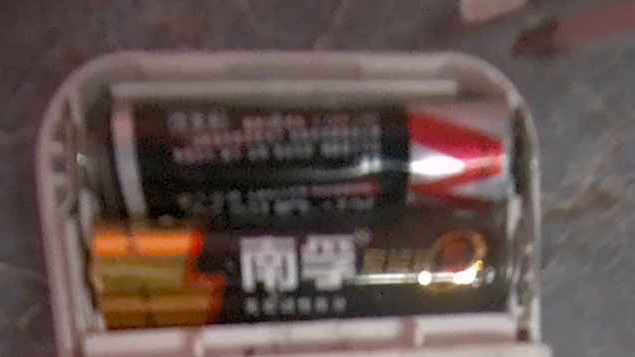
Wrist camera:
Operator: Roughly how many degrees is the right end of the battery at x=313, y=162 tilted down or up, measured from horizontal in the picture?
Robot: 3 deg up
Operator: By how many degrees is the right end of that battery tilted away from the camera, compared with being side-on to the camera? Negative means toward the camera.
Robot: 5
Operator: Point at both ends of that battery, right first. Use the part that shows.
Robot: x=512, y=151 and x=113, y=172
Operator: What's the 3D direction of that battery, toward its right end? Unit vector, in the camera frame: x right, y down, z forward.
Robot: [1.00, -0.05, 0.08]
